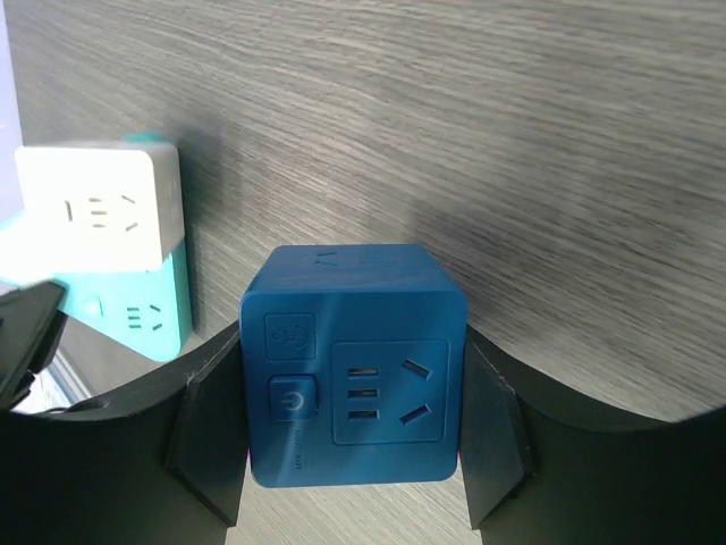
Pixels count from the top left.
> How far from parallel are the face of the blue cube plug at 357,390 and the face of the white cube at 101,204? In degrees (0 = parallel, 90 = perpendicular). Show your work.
Normal (right, down, forward): (0.04, 0.23, -0.97)
Other normal: (0.21, 0.34, -0.92)
Result: 12 degrees.
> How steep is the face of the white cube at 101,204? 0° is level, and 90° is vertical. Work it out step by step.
Normal (right, down, forward): (0.21, 0.34, -0.92)
Up: (-0.65, 0.23, -0.73)
Result: 53 degrees.
